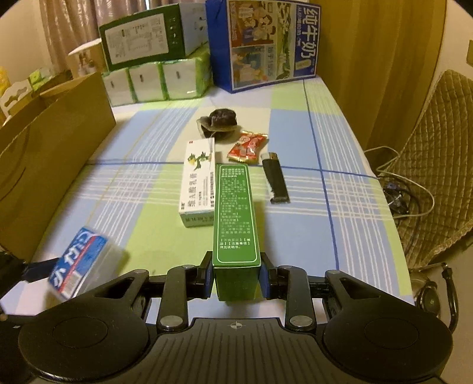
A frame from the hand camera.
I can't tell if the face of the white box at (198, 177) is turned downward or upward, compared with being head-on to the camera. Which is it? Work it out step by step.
Normal (right, down, forward): x=-0.04, y=-0.66, z=-0.75
Result: up
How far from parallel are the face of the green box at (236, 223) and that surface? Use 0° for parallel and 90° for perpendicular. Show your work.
Normal (right, down, forward): x=0.00, y=-0.72, z=-0.69
Other normal: x=-0.04, y=-0.66, z=-0.75
Result: 5°
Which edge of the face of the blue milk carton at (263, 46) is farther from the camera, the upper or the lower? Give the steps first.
Normal (right, down, forward): x=0.51, y=0.61, z=-0.60
Result: lower
